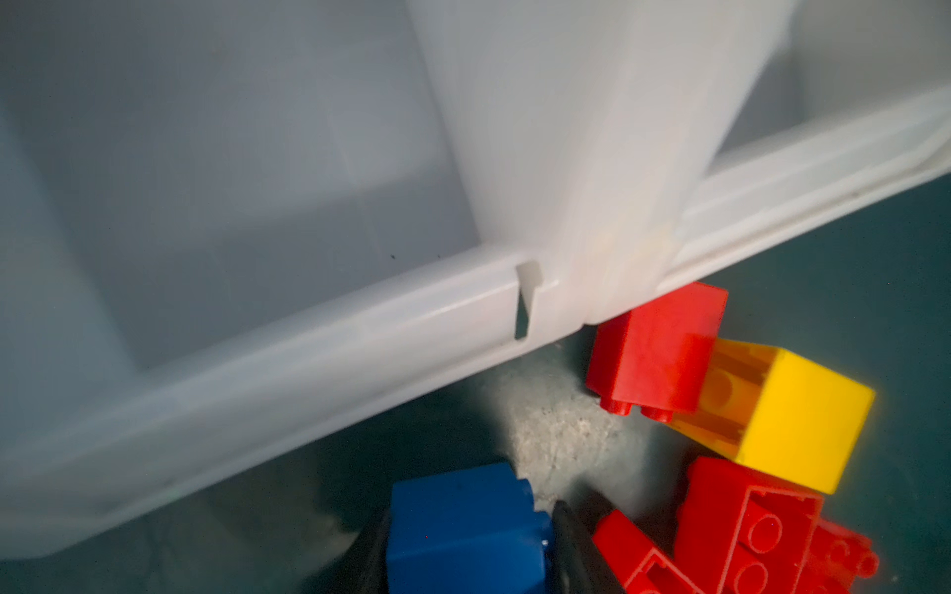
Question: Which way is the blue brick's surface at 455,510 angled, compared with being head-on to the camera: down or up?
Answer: Up.

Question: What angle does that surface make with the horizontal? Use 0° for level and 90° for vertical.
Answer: 89 degrees.

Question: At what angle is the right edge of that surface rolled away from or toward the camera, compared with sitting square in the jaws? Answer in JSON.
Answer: {"direction": "toward", "degrees": 5}

